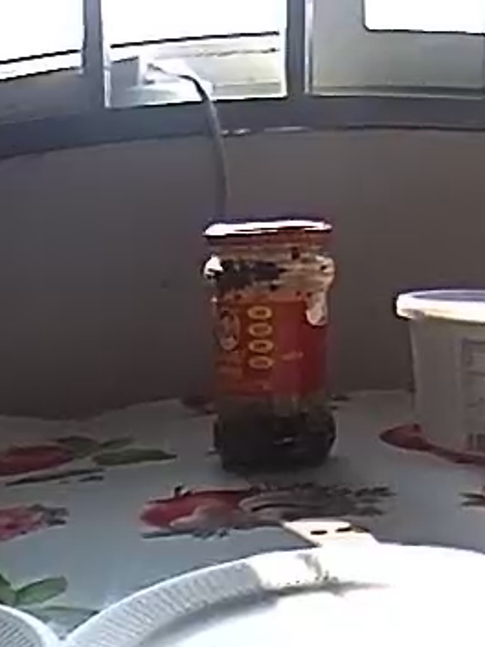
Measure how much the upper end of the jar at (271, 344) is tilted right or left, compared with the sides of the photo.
left by 1°
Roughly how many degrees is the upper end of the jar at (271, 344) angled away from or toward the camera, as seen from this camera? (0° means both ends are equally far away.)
toward the camera by 9°
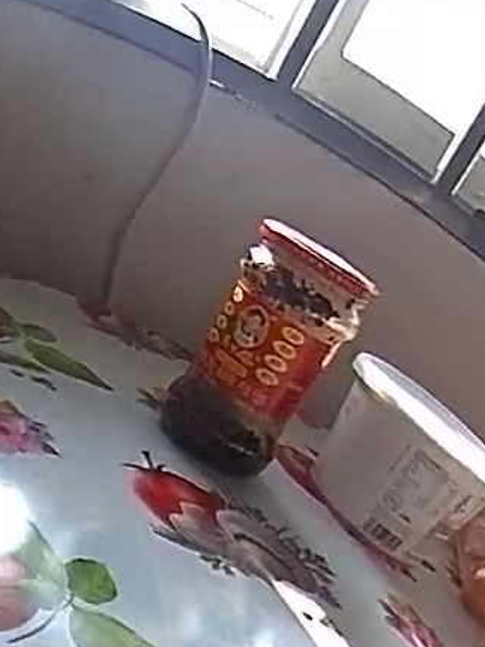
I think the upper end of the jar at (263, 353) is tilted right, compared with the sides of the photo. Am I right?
yes
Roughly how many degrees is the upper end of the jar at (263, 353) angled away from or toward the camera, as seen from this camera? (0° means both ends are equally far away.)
toward the camera by 11°
